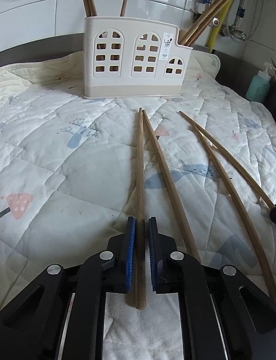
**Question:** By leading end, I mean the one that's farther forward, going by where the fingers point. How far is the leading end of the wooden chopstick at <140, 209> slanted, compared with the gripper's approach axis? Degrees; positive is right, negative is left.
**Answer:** 0

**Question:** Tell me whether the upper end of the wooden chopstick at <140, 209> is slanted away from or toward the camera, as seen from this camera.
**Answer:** away from the camera

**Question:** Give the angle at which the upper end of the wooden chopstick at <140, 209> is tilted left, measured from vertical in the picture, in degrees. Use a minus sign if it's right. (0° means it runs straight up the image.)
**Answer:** 0

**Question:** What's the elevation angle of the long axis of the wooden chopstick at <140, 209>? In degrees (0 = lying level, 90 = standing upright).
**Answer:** 1°

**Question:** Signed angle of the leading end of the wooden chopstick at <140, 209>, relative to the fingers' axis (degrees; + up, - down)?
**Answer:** 36

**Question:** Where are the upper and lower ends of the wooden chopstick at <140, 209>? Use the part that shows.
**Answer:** <141, 108> and <140, 309>

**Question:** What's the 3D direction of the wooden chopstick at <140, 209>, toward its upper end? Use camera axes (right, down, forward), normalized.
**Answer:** (0.01, -0.78, 0.63)

